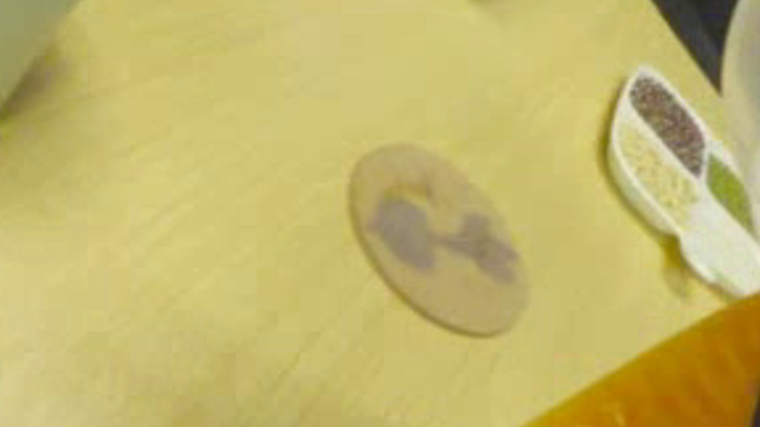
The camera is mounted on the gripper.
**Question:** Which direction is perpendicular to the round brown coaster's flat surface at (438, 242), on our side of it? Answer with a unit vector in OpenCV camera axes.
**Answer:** x=0.61, y=-0.45, z=-0.65

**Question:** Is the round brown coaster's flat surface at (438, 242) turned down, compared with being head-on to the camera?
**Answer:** No

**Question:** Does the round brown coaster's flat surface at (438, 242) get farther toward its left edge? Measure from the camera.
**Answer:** No

